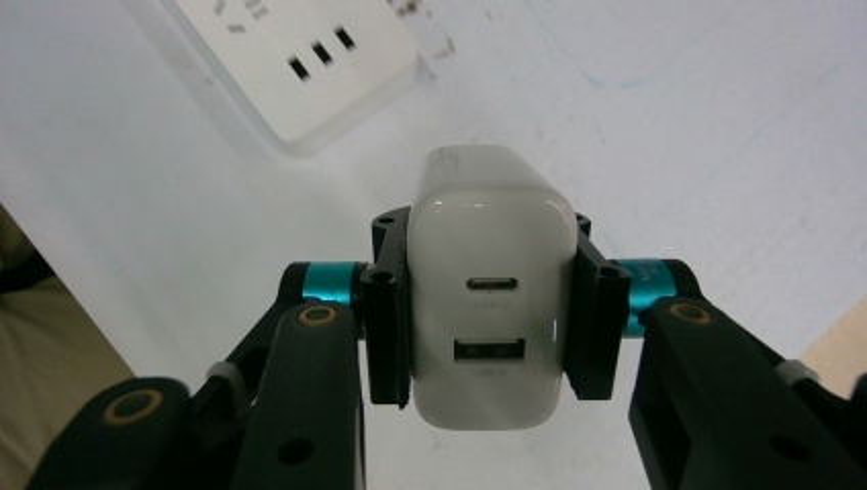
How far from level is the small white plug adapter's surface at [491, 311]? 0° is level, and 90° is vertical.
22 degrees
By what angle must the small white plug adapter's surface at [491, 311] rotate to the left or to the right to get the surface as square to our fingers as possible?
0 degrees
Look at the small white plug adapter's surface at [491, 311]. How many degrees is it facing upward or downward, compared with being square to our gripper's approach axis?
upward by 1 degree
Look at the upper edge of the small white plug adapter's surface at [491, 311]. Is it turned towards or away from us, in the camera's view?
towards us
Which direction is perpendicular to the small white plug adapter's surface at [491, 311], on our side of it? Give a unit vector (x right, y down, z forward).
x=0.00, y=0.29, z=-0.96
